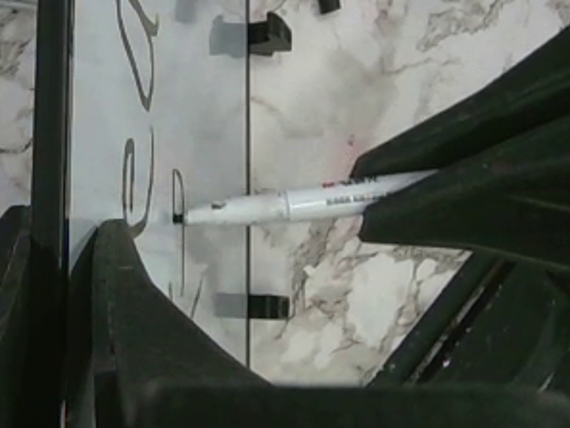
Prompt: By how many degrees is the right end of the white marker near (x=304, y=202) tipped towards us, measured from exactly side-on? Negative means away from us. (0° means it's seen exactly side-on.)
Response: 3

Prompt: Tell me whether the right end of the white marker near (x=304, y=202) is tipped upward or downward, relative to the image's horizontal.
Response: up

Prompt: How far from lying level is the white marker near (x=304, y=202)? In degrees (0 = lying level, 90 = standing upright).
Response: 35°

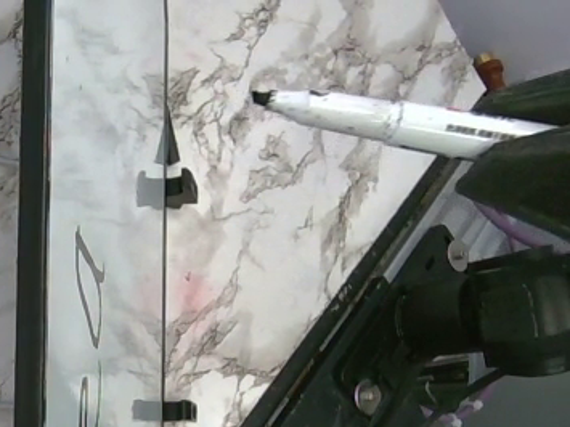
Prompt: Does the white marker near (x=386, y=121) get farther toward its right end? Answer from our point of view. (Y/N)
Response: Y

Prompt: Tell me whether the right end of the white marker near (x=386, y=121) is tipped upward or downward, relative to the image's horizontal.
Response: down

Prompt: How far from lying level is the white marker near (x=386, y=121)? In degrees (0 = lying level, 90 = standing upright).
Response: 30°

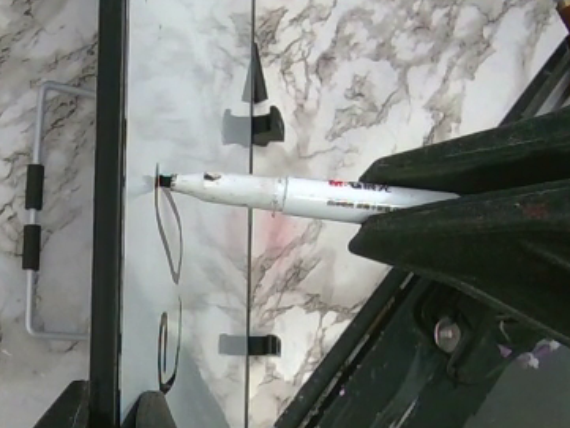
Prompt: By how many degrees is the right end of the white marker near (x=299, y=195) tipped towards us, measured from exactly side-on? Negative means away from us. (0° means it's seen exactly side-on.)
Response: -1

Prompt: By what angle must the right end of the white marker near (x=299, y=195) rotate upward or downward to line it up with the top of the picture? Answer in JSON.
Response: {"turn": "up", "degrees": 5}

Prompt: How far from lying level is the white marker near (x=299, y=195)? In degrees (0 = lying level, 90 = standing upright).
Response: 37°

